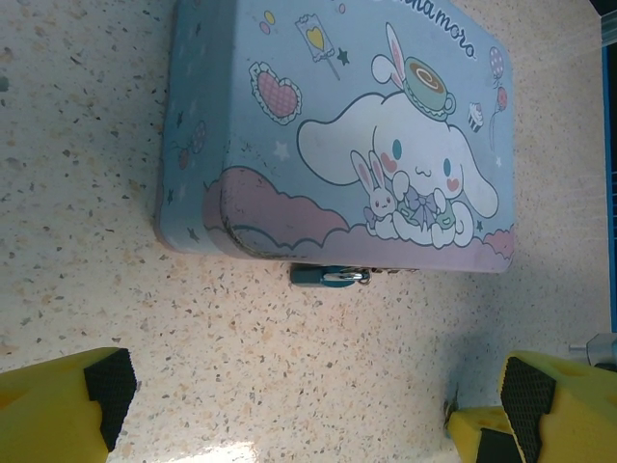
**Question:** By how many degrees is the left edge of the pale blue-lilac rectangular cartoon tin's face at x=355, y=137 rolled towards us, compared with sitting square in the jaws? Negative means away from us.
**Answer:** 38

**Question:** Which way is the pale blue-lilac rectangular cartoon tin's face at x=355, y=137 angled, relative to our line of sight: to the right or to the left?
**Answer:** Right.

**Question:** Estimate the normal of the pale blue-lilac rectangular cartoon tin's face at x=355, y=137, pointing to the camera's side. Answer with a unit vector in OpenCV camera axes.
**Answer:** (0.61, -0.05, -0.79)

